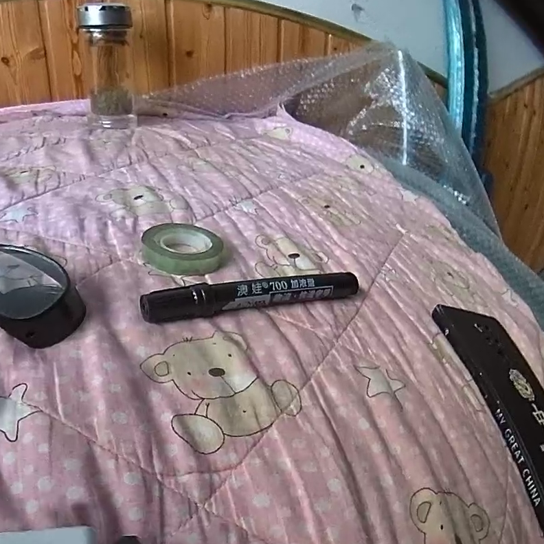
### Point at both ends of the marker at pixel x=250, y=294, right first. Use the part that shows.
x=358, y=284 and x=140, y=311

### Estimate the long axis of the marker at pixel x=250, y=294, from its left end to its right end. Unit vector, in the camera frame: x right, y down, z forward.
(0.82, -0.11, 0.57)

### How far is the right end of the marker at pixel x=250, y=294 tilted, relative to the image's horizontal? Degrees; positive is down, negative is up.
-7

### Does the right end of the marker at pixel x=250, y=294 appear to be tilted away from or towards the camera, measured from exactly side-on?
away from the camera

